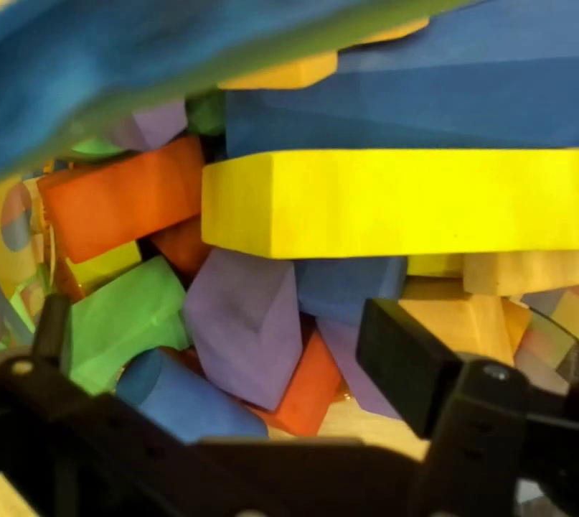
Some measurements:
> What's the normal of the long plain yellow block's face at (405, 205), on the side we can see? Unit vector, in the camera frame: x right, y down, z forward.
x=0.40, y=0.17, z=-0.90
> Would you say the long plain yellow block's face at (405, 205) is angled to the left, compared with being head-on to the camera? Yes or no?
no
